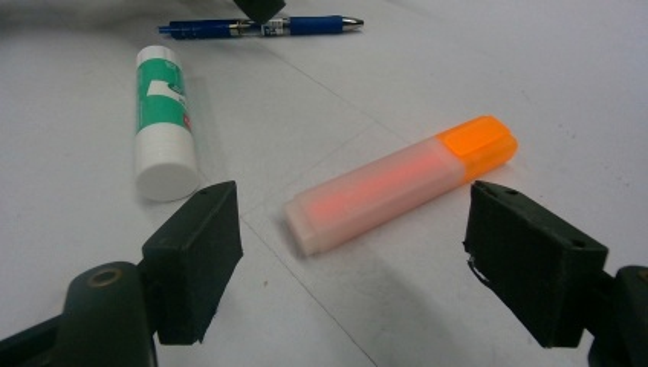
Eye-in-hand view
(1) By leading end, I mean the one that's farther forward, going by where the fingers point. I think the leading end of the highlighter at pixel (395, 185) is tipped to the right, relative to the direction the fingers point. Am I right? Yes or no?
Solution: yes
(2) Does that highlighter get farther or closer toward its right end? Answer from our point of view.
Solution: farther
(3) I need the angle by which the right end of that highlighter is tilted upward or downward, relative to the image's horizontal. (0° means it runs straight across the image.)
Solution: 25° up
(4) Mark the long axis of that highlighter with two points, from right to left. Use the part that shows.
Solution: (510, 130) and (292, 233)
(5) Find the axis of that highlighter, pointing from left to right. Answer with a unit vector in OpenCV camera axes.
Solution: [0.89, -0.39, 0.25]
